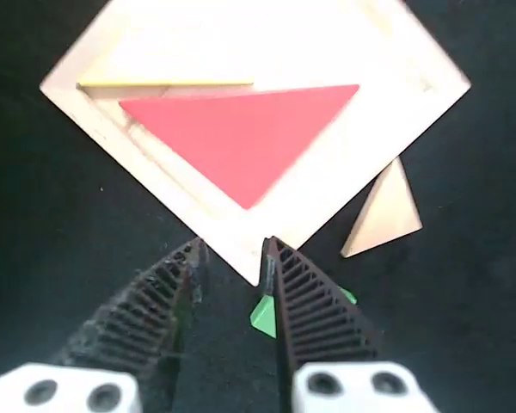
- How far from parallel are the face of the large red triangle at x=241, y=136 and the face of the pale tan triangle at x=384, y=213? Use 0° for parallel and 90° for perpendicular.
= 1°.
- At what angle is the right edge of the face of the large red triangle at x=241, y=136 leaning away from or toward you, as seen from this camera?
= Away from me by 4°.
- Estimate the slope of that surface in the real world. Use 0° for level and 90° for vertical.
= 1°.
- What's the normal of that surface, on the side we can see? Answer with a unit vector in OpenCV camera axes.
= x=0.11, y=0.27, z=-0.96
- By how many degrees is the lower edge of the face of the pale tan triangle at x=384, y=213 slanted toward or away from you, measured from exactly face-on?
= Away from me by 19°.
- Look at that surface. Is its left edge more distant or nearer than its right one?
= Nearer.
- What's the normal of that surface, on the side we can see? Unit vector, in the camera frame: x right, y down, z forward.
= x=0.09, y=0.29, z=-0.95
